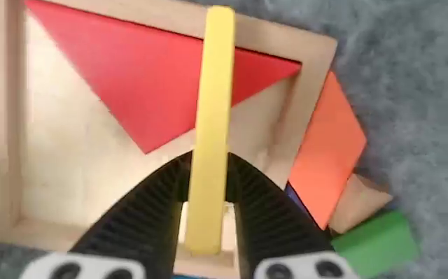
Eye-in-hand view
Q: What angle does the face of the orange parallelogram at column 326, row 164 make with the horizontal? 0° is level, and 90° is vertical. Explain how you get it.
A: Normal (right, down, forward): [-0.06, 0.49, -0.87]
Up: [-0.01, 0.48, -0.88]
Result: 3°
